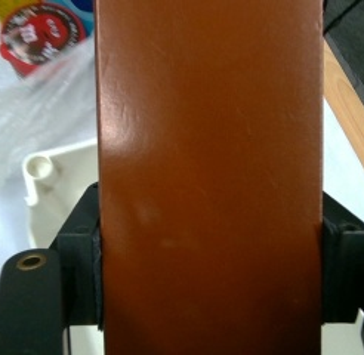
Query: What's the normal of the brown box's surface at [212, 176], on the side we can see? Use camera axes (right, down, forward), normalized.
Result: x=0.04, y=0.07, z=-1.00
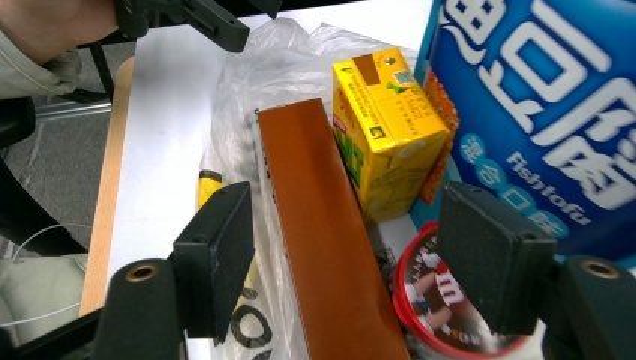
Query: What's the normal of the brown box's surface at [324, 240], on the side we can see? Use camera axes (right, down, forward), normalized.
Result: x=-0.05, y=-0.48, z=-0.88
